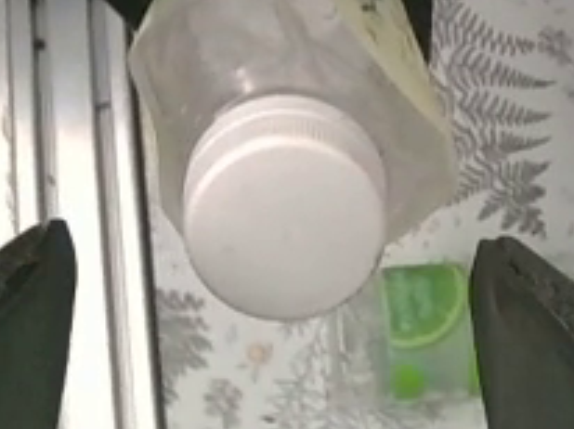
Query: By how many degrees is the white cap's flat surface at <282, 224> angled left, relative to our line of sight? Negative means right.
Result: -2
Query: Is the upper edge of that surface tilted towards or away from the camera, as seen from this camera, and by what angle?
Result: Towards the camera by 22 degrees
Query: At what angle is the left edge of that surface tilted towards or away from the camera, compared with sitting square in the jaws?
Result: Towards the camera by 2 degrees
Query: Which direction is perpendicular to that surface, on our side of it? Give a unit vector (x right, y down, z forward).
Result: (0.04, 0.36, -0.93)
